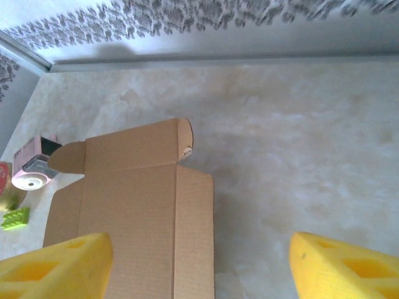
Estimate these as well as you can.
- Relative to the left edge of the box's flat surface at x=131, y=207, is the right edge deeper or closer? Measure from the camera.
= Closer.
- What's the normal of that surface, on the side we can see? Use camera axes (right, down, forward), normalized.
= (-0.43, -0.28, -0.86)
